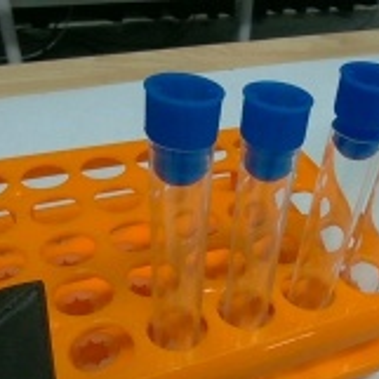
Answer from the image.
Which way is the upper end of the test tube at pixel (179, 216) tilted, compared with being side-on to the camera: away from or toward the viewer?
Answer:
Toward the viewer
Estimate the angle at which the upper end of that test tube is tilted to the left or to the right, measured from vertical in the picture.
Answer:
To the right by 2°
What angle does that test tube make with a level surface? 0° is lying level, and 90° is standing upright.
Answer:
88°
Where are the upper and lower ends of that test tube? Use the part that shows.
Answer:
(184, 75) and (174, 349)
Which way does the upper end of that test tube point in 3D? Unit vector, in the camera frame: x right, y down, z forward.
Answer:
[0.05, -0.82, -0.57]
